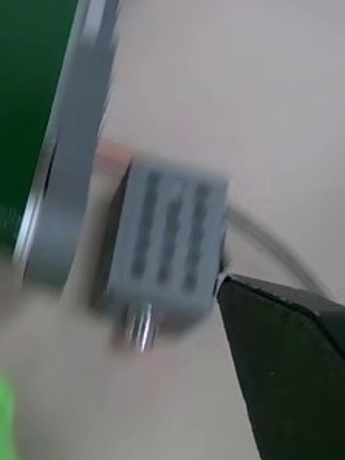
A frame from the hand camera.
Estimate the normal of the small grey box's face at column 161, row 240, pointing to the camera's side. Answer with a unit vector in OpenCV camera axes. [0.32, -0.42, -0.85]
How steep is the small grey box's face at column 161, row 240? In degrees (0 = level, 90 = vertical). 1 deg.
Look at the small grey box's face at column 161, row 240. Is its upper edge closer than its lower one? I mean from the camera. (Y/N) N
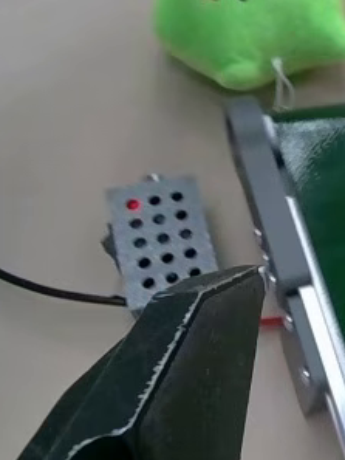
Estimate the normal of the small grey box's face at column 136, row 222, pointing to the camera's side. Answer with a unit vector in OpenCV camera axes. [-0.08, -0.44, -0.89]
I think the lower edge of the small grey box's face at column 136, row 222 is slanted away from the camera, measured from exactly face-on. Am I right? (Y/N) N
